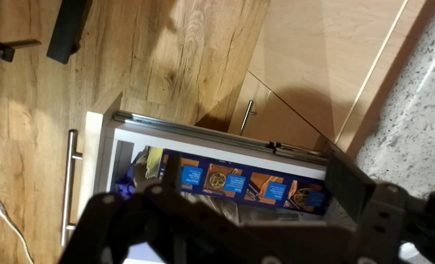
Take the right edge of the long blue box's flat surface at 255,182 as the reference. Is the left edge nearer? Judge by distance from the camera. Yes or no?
Yes

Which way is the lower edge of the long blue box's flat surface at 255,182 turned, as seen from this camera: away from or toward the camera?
Away from the camera

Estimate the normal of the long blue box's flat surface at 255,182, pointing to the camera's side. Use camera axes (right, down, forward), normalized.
[0.16, 0.26, -0.95]

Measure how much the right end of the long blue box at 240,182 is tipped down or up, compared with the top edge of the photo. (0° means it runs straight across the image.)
13° down

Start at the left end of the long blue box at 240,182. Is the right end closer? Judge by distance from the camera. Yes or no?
No

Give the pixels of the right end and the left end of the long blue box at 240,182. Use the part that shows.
330,202 and 160,164

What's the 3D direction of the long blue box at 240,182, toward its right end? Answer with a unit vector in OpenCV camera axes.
[0.94, 0.24, 0.22]

